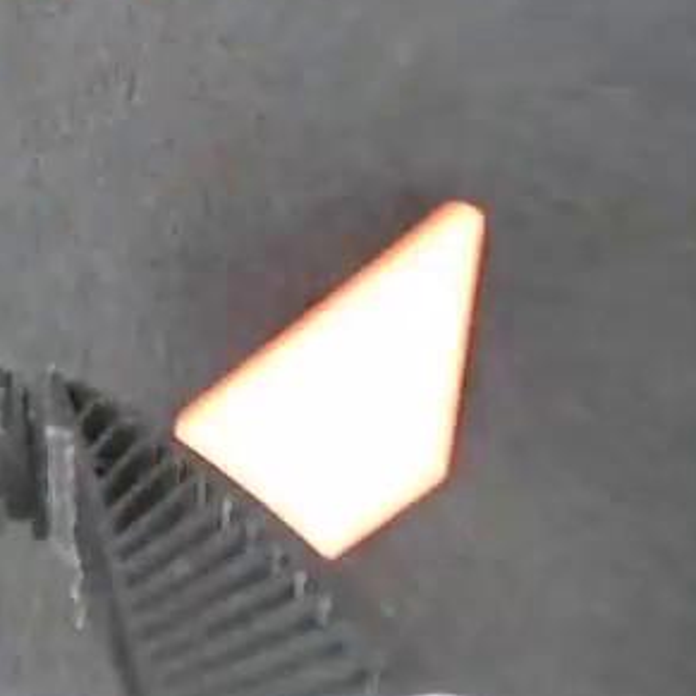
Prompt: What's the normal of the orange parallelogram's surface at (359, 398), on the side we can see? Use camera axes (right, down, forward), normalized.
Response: [0.26, 0.27, -0.92]

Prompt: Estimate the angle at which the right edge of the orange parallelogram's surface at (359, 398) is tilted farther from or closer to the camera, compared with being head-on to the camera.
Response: 17 deg farther

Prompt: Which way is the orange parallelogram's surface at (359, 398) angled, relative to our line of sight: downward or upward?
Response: down

